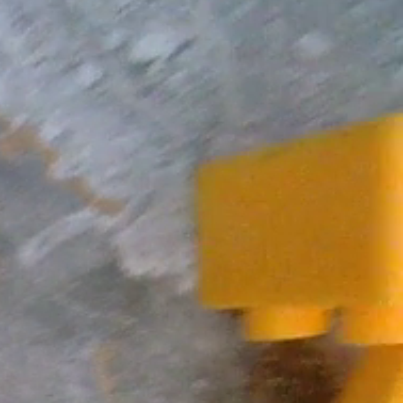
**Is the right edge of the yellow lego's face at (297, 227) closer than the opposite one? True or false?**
true

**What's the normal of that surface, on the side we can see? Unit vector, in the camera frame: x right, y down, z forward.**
(-0.81, 0.05, -0.59)

